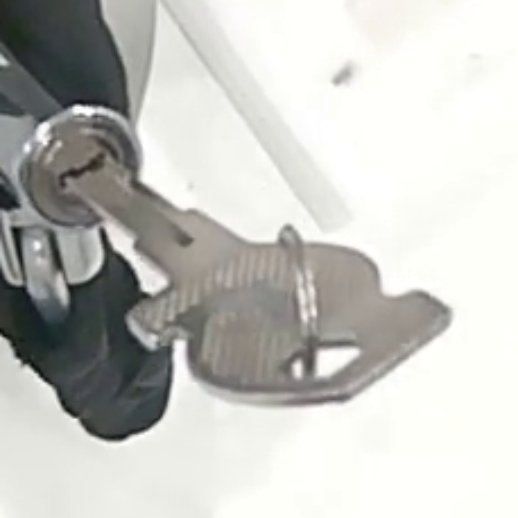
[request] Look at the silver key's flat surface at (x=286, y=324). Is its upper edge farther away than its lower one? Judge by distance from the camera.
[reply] yes
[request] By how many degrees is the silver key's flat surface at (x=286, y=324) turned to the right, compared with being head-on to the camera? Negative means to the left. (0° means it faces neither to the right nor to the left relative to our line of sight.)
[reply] -7
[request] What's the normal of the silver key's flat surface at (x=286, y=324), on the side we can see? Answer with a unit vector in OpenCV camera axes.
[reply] x=-0.15, y=-0.33, z=-0.93
